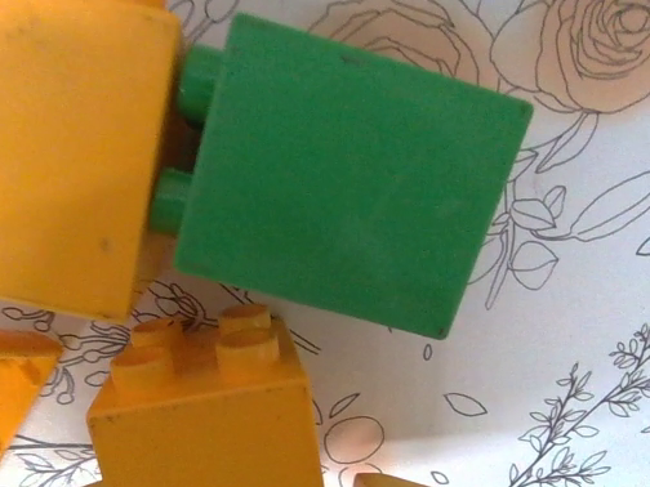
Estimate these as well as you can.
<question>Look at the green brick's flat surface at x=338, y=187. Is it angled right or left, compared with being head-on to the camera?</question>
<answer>right</answer>
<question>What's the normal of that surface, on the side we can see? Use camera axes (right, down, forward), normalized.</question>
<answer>x=0.18, y=0.14, z=-0.97</answer>
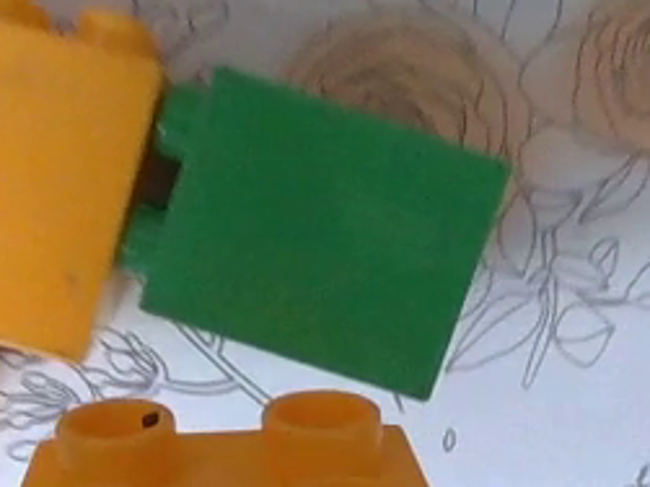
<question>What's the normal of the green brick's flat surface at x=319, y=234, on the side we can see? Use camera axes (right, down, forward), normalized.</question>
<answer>x=0.10, y=0.09, z=-0.99</answer>
